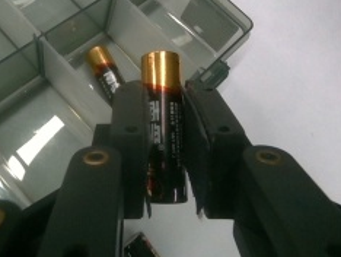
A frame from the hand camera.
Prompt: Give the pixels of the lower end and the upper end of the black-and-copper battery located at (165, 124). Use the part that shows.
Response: (170, 202) and (161, 51)

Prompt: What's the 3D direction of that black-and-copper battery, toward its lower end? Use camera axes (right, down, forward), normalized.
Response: (0.06, 1.00, 0.02)

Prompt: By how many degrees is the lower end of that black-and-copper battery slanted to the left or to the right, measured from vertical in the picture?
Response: Right by 4°

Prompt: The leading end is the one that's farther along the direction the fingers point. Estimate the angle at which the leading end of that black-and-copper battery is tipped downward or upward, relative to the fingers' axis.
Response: Up by 66°

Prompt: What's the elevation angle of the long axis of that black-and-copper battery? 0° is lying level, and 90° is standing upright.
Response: 16°

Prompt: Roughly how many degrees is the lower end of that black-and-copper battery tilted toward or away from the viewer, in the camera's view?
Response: Away by 1°

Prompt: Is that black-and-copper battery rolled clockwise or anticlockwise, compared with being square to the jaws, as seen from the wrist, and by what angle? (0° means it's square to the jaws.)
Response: Anticlockwise by 3°

